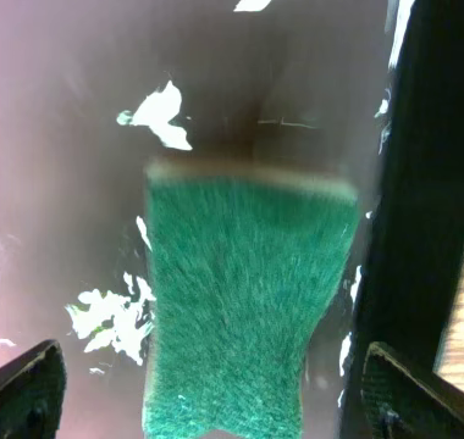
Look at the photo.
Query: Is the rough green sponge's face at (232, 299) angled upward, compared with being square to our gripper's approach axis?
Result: Yes
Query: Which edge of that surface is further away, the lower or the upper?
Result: Lower
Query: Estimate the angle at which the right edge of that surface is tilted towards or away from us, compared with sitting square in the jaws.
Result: Towards by 4 degrees
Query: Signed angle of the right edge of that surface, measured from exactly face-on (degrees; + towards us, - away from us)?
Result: 2
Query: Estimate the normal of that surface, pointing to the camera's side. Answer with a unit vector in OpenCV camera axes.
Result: (-0.04, 0.27, -0.96)
